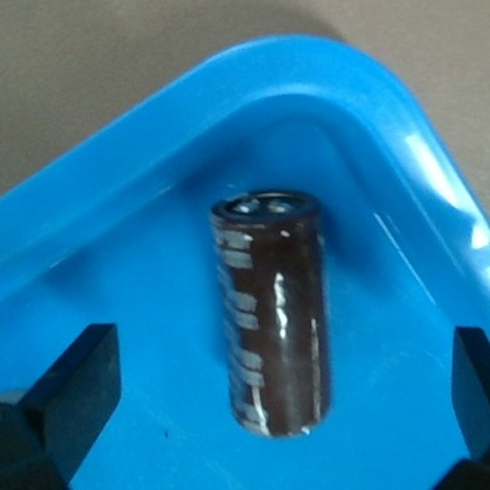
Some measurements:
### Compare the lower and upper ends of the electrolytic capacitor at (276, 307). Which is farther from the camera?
lower

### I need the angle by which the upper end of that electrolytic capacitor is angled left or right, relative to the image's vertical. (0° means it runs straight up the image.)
2° left

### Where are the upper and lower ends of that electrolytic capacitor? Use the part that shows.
(273, 190) and (280, 437)

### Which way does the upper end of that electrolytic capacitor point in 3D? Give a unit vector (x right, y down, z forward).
(-0.05, -0.93, -0.37)

